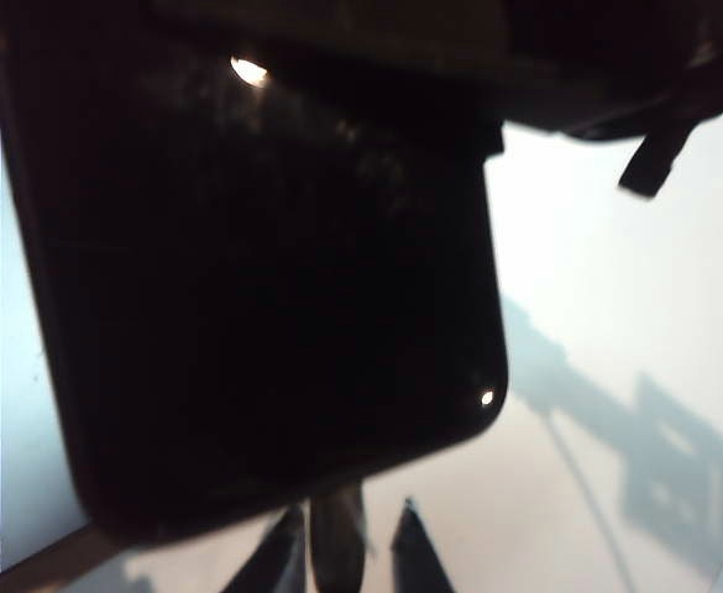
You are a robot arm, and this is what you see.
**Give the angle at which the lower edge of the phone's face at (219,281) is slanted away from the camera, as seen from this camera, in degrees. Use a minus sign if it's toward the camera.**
-4

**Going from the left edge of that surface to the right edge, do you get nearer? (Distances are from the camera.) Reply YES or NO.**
NO

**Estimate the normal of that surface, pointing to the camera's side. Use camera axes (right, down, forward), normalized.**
[0.42, -0.05, -0.91]

